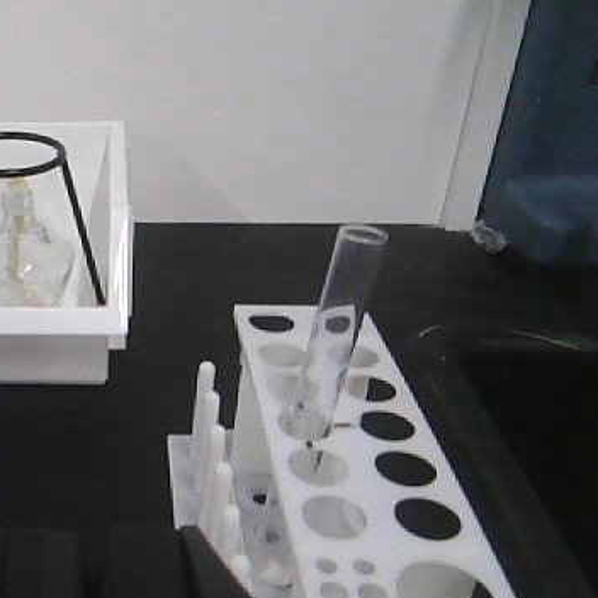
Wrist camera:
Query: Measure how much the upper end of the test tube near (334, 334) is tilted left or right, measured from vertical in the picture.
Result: 16° right
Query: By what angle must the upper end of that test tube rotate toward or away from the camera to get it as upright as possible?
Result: Turn it 2° away from the camera
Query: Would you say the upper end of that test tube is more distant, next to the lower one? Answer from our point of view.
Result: No
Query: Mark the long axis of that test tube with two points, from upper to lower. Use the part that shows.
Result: (365, 225) and (304, 440)
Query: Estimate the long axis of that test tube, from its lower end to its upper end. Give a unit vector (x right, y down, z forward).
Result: (0.19, -0.84, -0.50)
